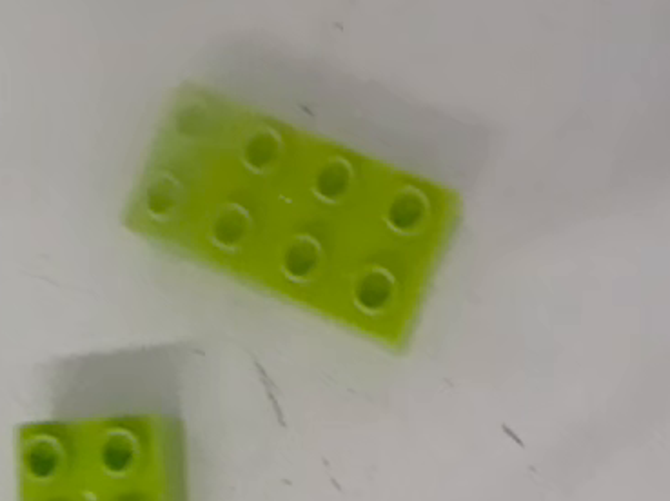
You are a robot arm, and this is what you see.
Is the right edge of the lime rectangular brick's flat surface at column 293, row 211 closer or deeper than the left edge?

Closer

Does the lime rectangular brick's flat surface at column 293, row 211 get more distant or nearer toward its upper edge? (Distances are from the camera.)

More distant

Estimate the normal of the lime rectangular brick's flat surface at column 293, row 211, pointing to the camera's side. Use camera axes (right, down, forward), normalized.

[-0.13, -0.19, -0.97]

